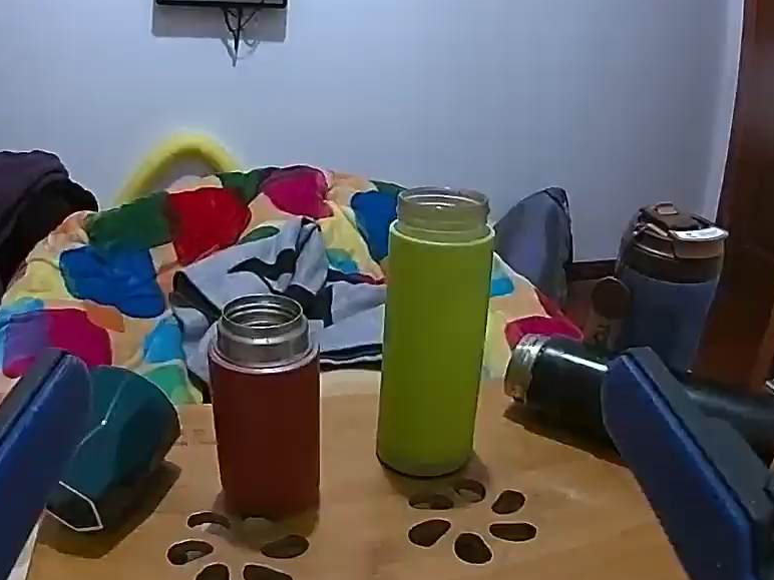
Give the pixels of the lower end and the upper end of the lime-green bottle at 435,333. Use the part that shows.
427,476 and 440,189
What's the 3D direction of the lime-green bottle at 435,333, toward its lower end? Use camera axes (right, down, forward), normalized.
[-0.01, 0.93, 0.36]
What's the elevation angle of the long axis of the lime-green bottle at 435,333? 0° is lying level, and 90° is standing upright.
88 degrees.
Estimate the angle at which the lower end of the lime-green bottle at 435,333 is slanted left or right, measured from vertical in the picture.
3 degrees left.
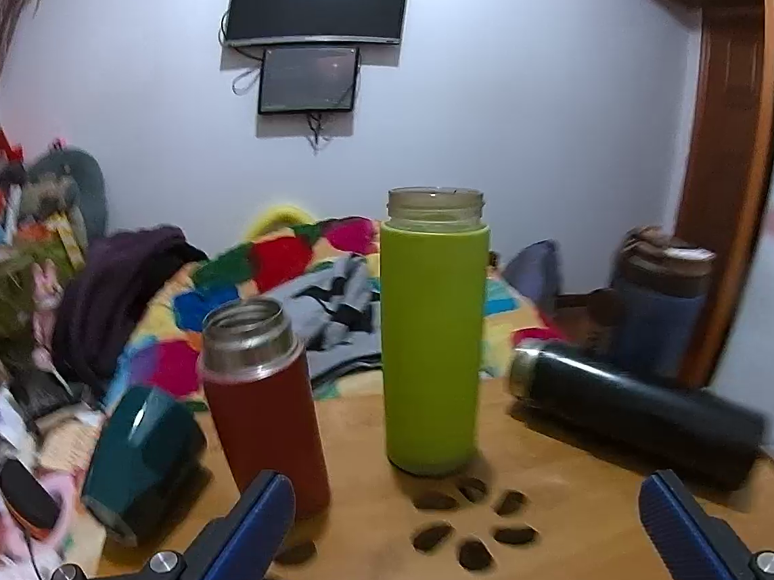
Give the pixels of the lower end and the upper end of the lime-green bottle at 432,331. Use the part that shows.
426,475 and 441,188
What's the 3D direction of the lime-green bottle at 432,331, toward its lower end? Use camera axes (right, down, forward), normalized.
[-0.01, 0.95, 0.31]
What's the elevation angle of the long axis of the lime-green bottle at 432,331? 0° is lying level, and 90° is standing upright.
89 degrees.
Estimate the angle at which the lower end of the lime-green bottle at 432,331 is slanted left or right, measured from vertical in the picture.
3 degrees left.
